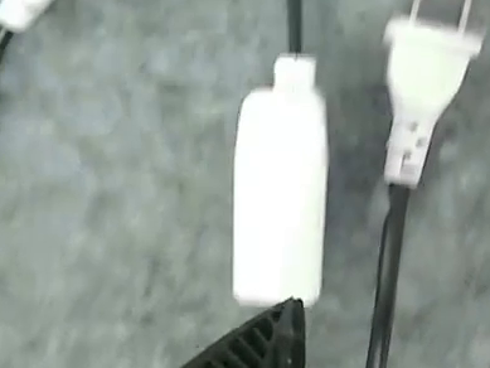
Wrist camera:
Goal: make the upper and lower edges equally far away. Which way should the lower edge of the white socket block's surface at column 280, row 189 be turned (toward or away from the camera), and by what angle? turn it toward the camera by 8°
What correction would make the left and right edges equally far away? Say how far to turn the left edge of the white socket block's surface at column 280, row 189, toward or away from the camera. turn it toward the camera by 2°
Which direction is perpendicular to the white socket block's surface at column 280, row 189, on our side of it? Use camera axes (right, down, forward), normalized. [-0.09, 0.12, -0.99]
